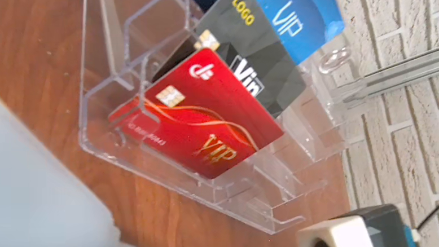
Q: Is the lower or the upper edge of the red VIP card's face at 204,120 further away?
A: The lower edge
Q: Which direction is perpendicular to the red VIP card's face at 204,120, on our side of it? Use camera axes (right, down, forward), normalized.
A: [0.26, 0.69, -0.68]
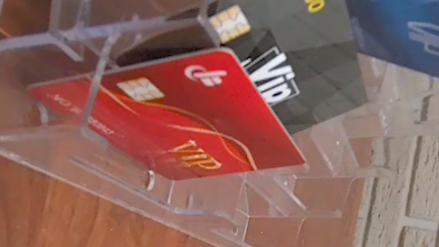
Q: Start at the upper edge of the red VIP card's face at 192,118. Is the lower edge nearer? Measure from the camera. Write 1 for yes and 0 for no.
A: 0
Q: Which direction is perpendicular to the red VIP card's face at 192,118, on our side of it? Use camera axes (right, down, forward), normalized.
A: [-0.03, 0.93, -0.38]
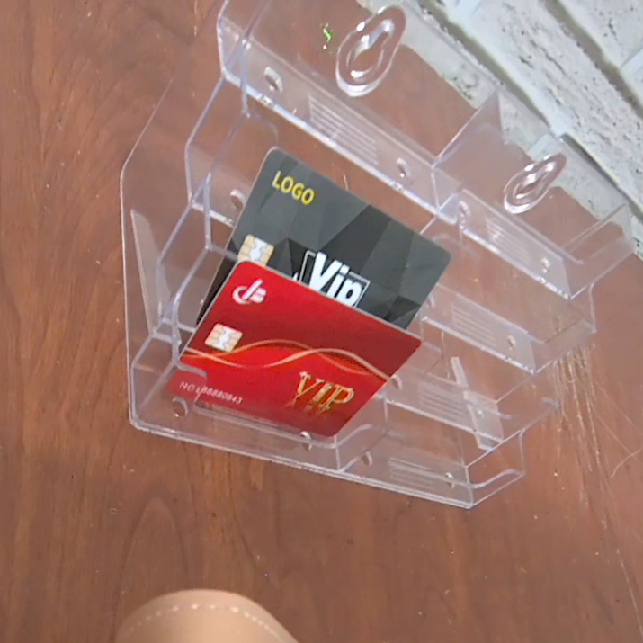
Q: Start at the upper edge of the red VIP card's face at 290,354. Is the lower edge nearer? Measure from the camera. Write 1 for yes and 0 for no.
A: 0
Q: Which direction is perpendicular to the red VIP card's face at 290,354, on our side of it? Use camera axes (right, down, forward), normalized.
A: [0.32, 0.65, -0.69]
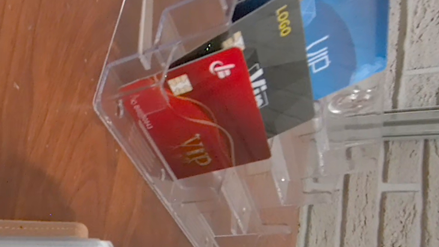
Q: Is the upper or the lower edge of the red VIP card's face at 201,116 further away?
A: The lower edge
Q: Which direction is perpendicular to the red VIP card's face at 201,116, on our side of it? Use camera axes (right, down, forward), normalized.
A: [0.29, 0.69, -0.66]
